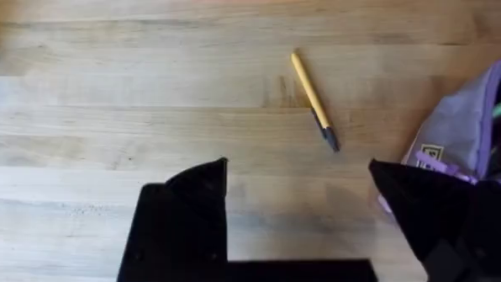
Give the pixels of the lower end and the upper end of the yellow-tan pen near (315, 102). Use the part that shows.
(336, 151) and (293, 52)
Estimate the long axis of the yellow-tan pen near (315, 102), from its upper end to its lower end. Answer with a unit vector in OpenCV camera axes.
[0.34, 0.91, -0.26]
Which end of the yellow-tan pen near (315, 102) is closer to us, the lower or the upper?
Lower.
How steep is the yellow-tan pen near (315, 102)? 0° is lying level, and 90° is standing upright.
0 deg.
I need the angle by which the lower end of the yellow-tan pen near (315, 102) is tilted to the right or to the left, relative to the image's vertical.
24 deg right.
